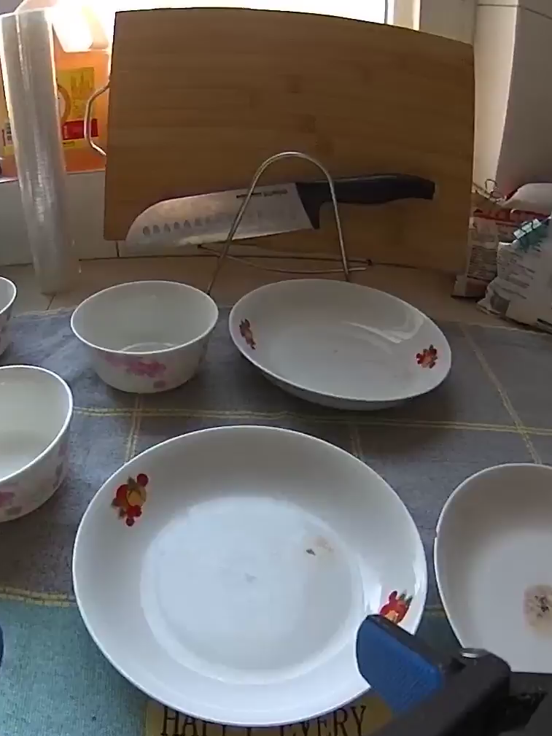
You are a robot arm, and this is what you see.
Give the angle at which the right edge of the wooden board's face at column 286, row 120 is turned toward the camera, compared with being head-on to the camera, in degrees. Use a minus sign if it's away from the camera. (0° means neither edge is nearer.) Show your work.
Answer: Normal (right, down, forward): (0.02, 0.25, -0.97)
Result: -3
